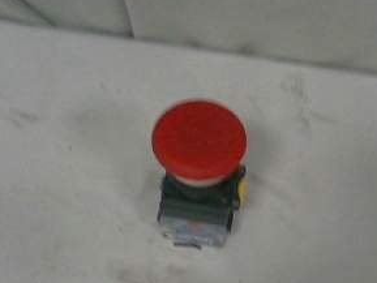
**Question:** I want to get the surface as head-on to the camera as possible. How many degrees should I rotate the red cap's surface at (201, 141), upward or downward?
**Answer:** turn it 30° downward

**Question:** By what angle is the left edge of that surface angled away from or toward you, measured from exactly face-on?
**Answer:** 2° toward me

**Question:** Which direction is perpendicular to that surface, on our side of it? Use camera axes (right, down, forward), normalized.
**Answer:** x=0.01, y=-0.50, z=-0.86

